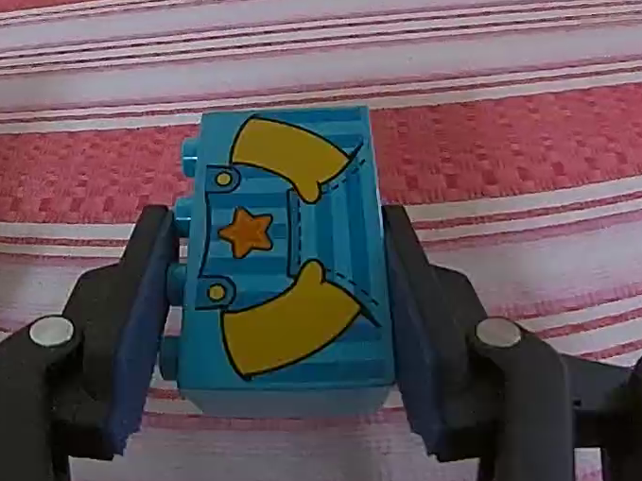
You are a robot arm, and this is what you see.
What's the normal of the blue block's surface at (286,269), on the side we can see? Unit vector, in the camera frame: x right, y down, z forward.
[0.00, -0.45, -0.89]

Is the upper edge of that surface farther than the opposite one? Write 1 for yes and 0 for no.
1

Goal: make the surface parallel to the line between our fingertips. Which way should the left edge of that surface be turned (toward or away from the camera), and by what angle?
turn it 4° toward the camera

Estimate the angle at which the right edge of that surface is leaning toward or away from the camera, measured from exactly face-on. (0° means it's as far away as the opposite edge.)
3° toward the camera

